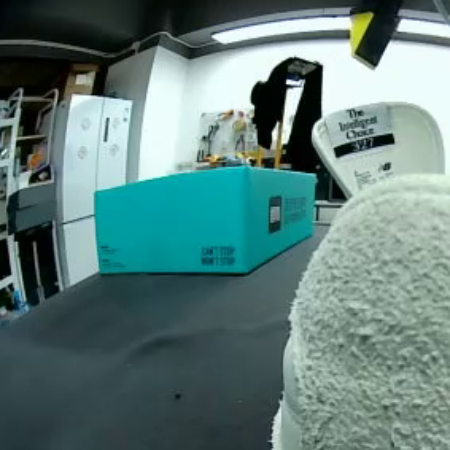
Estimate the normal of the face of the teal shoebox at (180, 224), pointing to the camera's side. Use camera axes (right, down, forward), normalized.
(-0.47, 0.12, -0.87)
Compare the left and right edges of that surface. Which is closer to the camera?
Right
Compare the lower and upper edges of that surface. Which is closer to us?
Upper
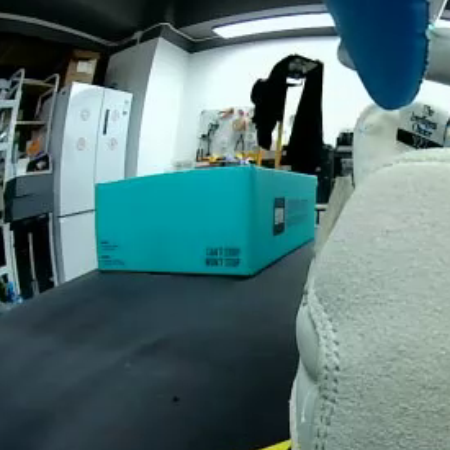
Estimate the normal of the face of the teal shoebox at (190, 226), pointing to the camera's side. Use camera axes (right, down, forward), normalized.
(-0.45, 0.12, -0.88)
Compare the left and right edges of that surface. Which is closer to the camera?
Right
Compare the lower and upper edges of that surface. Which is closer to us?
Upper
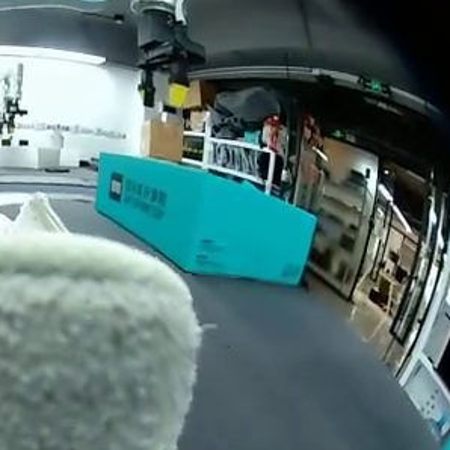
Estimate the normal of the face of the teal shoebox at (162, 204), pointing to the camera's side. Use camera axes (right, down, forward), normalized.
(-0.70, -0.11, -0.70)
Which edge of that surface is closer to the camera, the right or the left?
Right
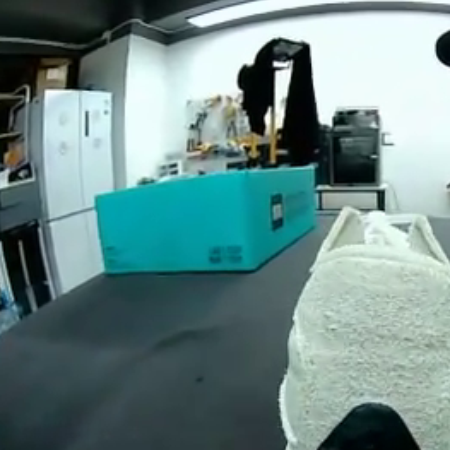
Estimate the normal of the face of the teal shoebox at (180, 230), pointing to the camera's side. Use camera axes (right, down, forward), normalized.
(-0.46, 0.18, -0.87)
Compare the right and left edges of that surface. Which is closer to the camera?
Right
